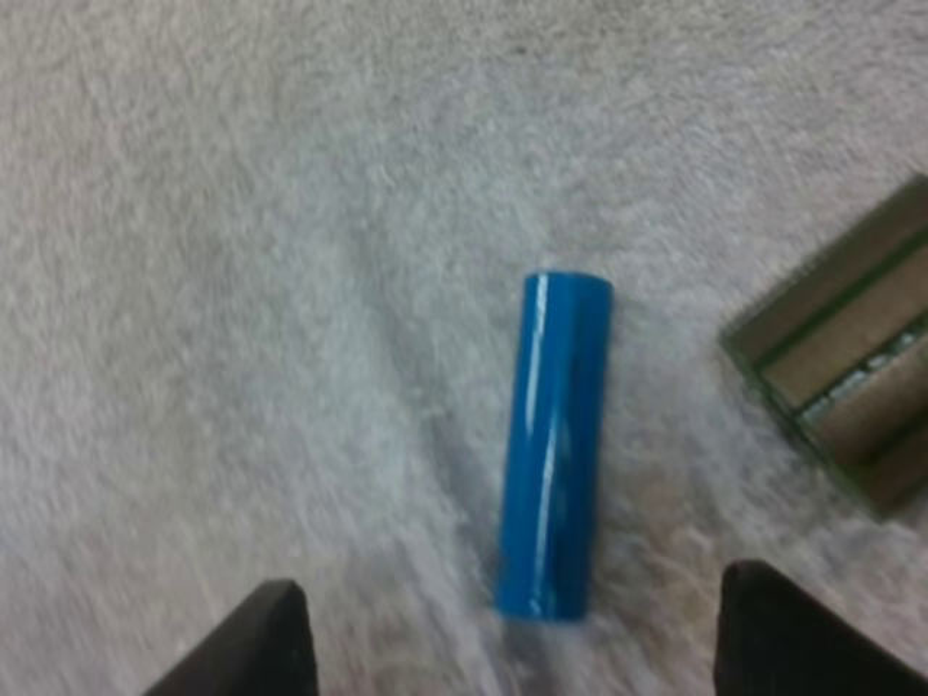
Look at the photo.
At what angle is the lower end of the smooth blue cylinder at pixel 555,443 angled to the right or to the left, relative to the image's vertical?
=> 6 degrees left
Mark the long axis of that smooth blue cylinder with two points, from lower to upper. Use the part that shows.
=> 537,620 and 572,273
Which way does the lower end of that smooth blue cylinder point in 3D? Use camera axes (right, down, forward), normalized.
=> x=-0.11, y=0.98, z=-0.15
